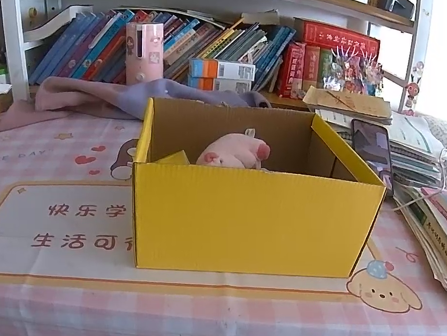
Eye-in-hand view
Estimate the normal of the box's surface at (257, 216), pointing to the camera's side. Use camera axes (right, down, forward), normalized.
[0.11, 0.46, -0.88]
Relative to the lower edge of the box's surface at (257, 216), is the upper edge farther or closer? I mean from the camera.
Closer.
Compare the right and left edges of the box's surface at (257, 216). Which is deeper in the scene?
Right.
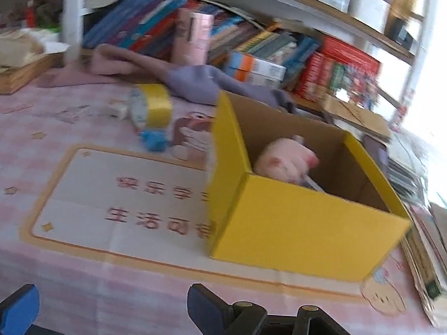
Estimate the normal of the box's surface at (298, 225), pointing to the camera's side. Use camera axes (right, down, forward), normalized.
[0.08, 0.57, -0.82]
